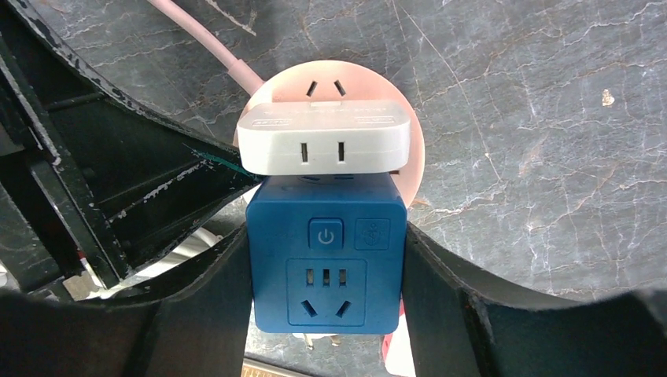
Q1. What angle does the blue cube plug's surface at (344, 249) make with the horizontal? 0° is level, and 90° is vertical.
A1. 3°

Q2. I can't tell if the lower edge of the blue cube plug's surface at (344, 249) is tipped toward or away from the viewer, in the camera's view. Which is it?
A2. away

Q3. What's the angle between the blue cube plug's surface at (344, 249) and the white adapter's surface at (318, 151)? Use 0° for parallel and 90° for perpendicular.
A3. 4°

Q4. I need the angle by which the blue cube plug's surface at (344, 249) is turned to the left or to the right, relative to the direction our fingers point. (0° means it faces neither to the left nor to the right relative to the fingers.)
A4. 1° left

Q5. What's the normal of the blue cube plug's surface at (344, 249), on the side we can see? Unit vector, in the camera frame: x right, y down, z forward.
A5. [-0.01, 0.27, -0.96]

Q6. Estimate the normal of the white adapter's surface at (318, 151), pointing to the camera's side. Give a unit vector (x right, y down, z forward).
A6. [-0.04, 0.34, -0.94]

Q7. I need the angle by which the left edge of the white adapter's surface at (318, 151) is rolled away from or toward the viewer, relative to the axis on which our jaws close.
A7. 2° away

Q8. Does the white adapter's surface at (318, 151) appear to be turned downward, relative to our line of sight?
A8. yes

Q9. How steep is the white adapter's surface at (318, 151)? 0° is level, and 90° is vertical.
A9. 2°

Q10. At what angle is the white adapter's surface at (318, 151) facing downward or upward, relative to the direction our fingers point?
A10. 31° up

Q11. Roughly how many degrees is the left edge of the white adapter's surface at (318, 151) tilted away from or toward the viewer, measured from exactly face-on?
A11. 5° away

